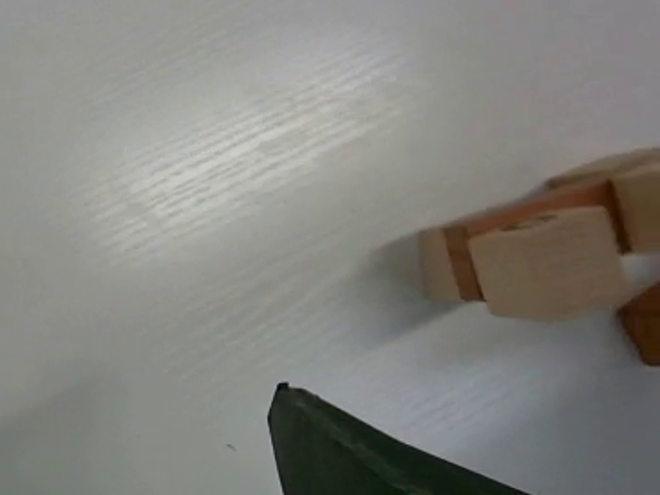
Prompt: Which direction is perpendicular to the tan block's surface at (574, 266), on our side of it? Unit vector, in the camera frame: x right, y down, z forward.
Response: [0.40, -0.04, -0.92]

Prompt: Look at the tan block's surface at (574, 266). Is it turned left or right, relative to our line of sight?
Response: right

